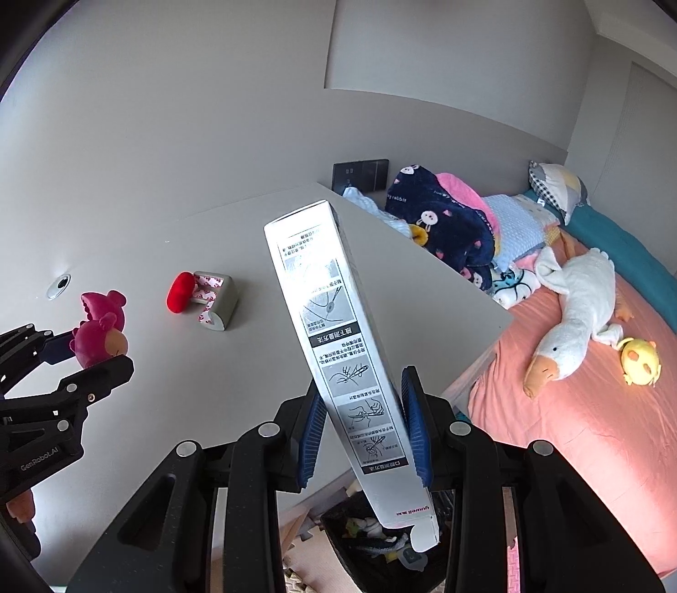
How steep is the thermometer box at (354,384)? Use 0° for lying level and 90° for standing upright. 40 degrees
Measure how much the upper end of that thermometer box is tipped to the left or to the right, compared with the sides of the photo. 19 degrees left
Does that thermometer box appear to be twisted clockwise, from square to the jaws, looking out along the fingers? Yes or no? no
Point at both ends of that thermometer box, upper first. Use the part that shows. (299,207) and (419,553)
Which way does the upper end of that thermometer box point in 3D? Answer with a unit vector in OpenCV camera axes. (-0.30, -0.95, 0.03)
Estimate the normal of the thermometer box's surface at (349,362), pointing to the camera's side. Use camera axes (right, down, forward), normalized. (-0.18, 0.03, -0.98)
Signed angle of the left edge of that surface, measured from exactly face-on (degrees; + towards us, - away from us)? -8
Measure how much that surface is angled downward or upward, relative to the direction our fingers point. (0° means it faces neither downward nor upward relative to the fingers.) 11 degrees up
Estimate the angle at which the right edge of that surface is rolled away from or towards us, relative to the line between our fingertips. 5 degrees towards
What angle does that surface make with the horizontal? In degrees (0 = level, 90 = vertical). 49 degrees
